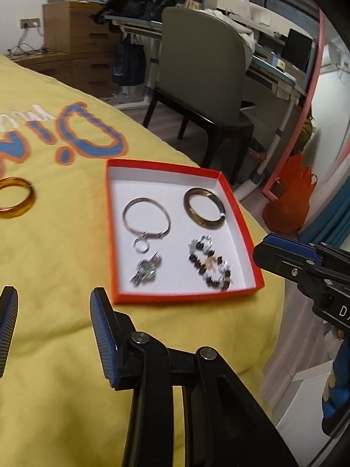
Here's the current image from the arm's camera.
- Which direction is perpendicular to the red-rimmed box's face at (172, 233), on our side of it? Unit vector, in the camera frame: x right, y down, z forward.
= x=0.36, y=-0.56, z=-0.75
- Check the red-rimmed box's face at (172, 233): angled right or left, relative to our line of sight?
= right
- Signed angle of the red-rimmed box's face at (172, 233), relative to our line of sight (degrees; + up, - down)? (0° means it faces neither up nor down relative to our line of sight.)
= 36
